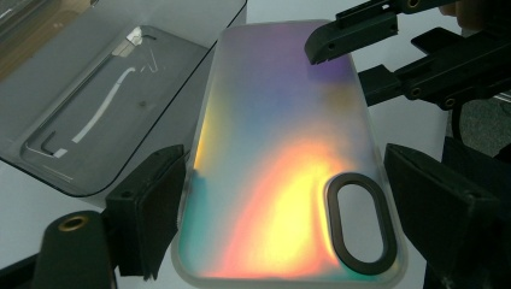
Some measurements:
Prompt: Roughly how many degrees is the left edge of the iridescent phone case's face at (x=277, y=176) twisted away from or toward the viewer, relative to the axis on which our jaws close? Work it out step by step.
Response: Normal (right, down, forward): [-0.05, -0.51, -0.86]
Line between the fingertips: [1.00, 0.00, 0.00]
Result: away by 3°

